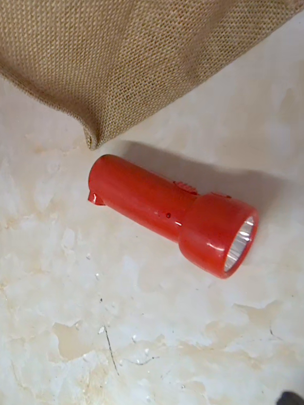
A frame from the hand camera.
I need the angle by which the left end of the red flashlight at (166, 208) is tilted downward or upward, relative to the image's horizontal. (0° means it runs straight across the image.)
up by 28 deg
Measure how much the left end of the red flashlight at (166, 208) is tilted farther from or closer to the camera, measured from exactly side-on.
farther by 32 deg
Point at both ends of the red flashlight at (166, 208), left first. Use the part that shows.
(91, 168) and (248, 251)
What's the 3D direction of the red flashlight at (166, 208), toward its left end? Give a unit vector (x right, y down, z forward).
x=-0.75, y=-0.38, z=0.54
